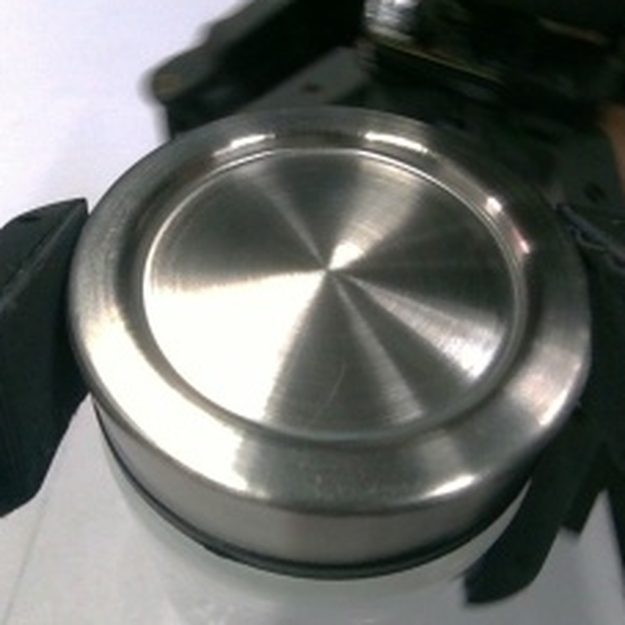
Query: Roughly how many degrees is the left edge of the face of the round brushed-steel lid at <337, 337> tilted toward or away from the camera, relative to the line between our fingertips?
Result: 0°
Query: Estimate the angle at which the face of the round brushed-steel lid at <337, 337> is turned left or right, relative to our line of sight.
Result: Right by 6°
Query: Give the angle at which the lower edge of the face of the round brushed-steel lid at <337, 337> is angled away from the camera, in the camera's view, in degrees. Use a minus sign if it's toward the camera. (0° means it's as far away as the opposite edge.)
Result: -29
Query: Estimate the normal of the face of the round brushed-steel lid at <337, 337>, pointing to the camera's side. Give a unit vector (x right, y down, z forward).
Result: x=0.05, y=-0.52, z=-0.85
